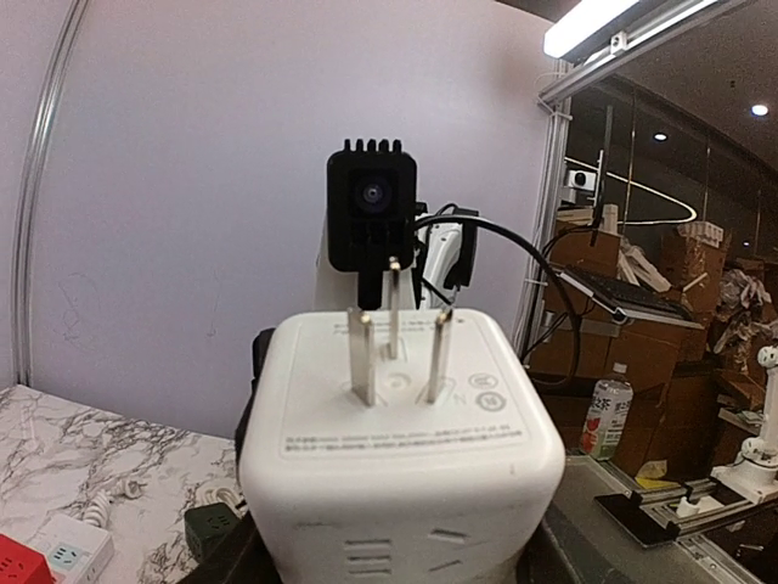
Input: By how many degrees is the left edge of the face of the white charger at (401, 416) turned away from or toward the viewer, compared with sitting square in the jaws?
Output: 2° toward the viewer.
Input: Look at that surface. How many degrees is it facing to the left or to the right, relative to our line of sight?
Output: 2° to the right.
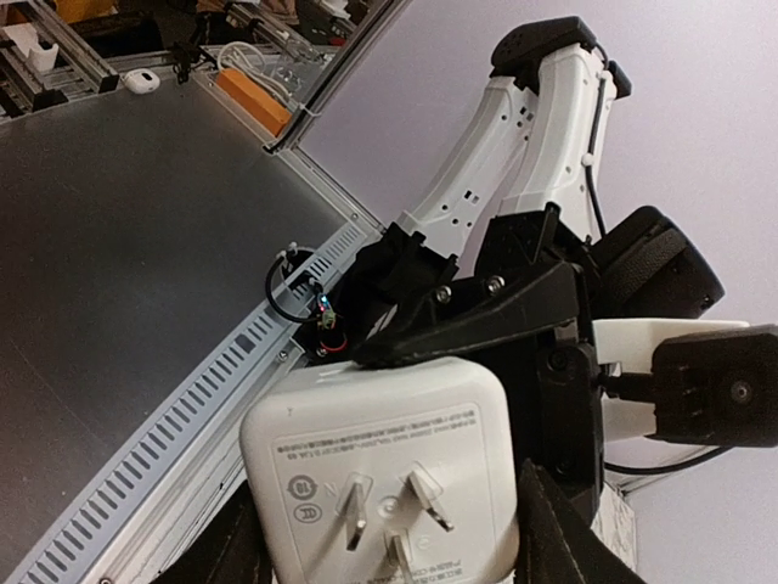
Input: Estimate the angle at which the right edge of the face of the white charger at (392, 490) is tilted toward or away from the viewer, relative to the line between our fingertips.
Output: 5° away from the viewer.
